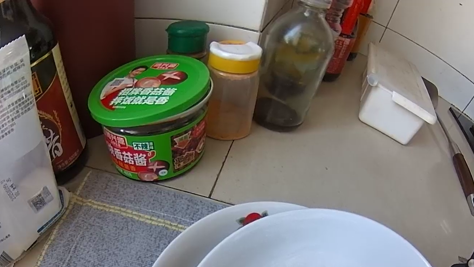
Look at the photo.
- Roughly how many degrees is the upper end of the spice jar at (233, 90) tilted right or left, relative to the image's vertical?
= 3° right
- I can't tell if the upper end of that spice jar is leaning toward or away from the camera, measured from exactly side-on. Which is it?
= toward the camera
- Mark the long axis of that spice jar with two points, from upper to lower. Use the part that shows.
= (236, 41) and (230, 140)
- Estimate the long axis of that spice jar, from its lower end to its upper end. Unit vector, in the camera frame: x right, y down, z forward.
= [0.05, -0.82, -0.57]
